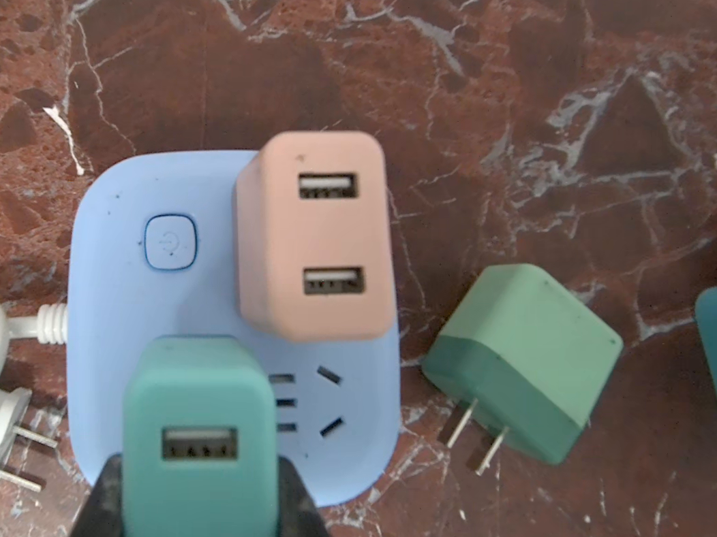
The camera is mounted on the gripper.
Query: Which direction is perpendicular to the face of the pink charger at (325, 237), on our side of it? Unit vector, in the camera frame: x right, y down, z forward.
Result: (0.38, -0.02, -0.92)
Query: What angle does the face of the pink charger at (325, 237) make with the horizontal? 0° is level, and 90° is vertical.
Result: 1 deg
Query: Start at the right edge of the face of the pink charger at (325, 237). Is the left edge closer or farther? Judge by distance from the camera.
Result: closer
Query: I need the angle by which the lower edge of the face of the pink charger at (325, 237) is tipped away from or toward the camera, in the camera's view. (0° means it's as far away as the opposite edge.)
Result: toward the camera by 5 deg
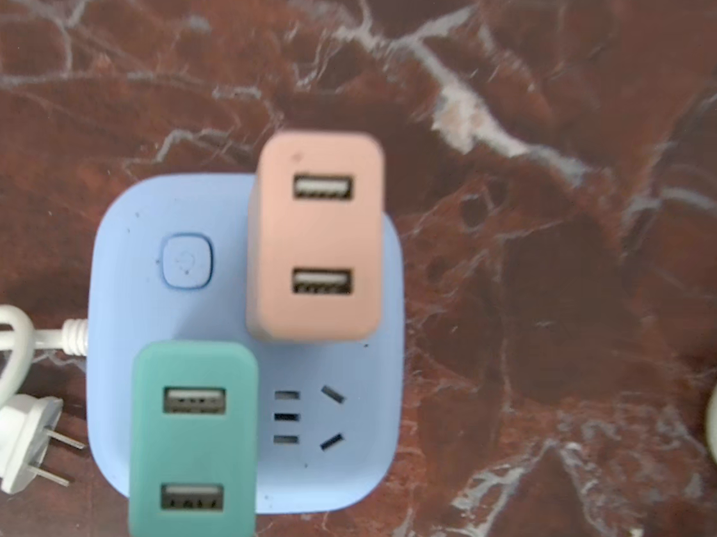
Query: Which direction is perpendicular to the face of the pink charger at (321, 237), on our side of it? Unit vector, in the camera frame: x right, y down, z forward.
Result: (0.26, -0.14, -0.95)
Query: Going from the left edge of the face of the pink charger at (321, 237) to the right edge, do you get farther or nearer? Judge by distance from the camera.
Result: farther
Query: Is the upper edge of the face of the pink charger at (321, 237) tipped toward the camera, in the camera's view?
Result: no
